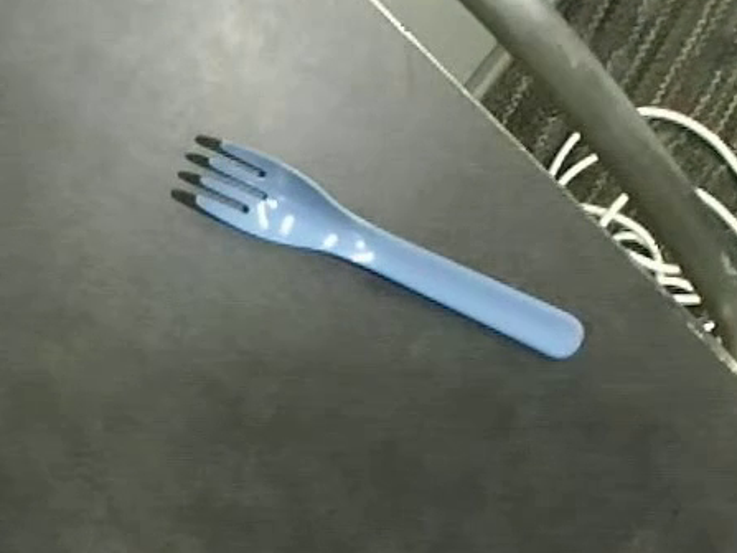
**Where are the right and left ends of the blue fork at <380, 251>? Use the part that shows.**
<579, 348> and <185, 157>

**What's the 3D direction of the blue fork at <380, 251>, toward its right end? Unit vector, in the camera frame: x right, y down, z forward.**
(0.81, 0.39, 0.43)

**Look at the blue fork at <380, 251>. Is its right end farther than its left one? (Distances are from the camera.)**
yes

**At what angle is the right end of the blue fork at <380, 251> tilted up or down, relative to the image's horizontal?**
26° down

